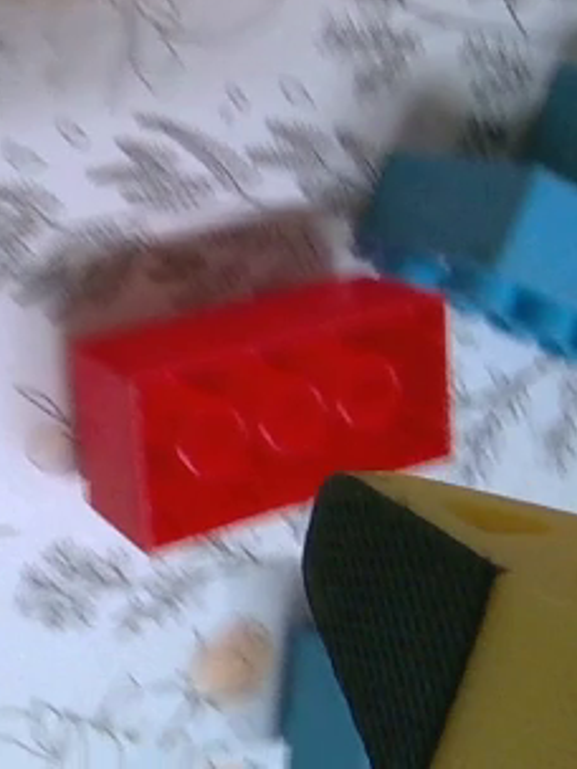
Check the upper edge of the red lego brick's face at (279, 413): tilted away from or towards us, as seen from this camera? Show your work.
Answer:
Normal (right, down, forward): (0.64, 0.23, -0.73)
Result: towards us
